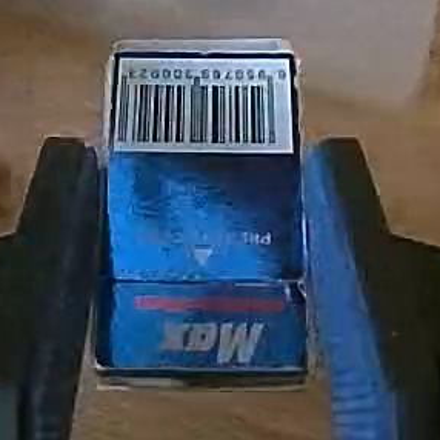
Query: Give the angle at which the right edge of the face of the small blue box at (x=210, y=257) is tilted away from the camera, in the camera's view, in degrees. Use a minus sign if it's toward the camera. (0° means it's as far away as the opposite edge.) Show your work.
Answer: Normal (right, down, forward): x=0.00, y=-0.18, z=-0.98
Result: 0
